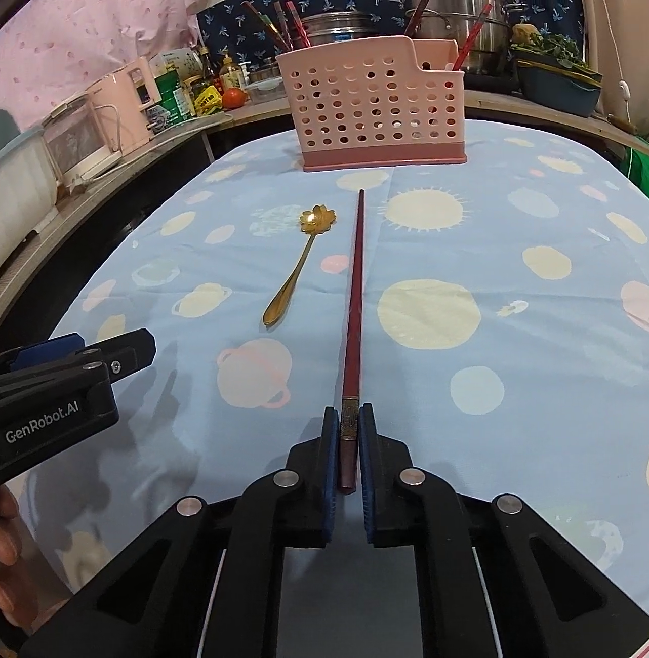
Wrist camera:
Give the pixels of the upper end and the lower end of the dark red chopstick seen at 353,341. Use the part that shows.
361,189 and 344,493
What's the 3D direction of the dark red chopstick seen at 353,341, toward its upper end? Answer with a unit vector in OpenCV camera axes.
[0.10, -0.75, 0.65]
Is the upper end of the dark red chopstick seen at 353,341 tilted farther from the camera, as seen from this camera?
Yes
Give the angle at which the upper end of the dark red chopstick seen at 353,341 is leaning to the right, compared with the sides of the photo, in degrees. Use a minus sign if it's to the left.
3
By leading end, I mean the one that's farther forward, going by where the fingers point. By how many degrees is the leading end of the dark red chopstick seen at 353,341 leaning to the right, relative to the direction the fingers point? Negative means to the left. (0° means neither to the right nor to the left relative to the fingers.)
3
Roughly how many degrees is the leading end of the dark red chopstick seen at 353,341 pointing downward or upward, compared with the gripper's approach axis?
Upward by 36°
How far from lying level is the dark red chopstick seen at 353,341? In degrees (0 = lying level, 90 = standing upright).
1°
